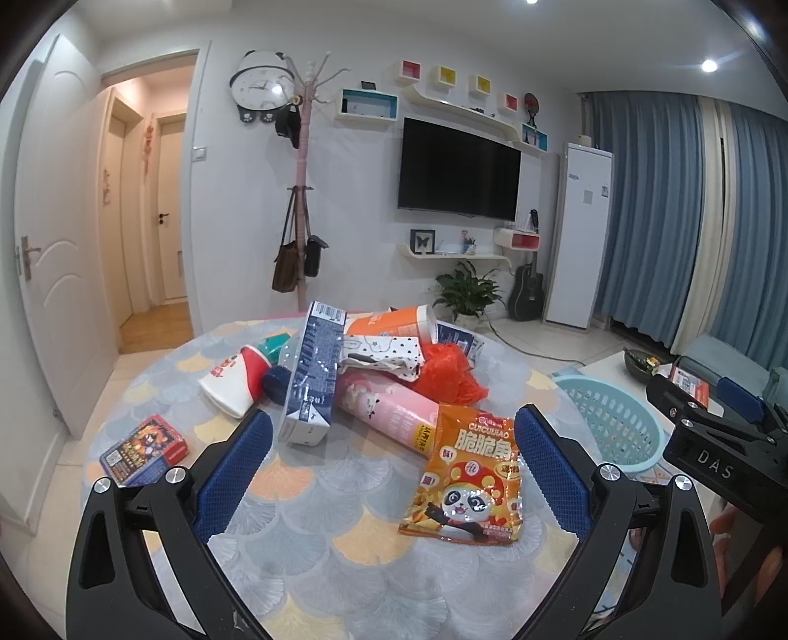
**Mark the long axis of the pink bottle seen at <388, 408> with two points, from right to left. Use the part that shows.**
<439, 435> and <337, 378>

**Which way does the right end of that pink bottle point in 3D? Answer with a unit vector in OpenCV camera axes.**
x=0.82, y=0.34, z=-0.47

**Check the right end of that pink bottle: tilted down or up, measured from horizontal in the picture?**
down

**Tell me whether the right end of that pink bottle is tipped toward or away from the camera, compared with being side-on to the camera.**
toward

